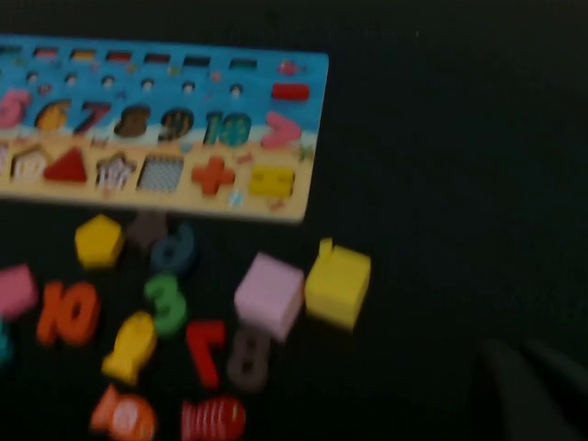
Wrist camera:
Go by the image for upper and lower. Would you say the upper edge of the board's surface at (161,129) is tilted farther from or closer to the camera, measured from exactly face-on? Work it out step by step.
Normal (right, down, forward): [-0.02, -0.54, -0.84]
Result: Farther from the camera
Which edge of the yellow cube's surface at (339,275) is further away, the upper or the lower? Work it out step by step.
Normal (right, down, forward): [-0.02, -0.53, -0.85]
Result: The upper edge
